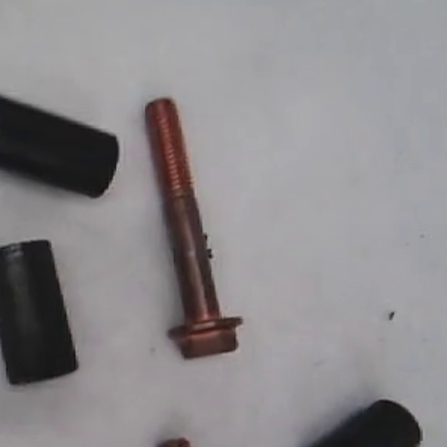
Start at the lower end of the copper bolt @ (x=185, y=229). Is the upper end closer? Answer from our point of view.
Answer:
No
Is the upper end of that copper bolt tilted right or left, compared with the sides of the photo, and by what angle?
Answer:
Left by 11 degrees
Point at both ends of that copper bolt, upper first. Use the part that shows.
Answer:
(x=159, y=98) and (x=210, y=355)
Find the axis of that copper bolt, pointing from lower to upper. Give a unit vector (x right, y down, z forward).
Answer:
(-0.21, -0.95, 0.22)
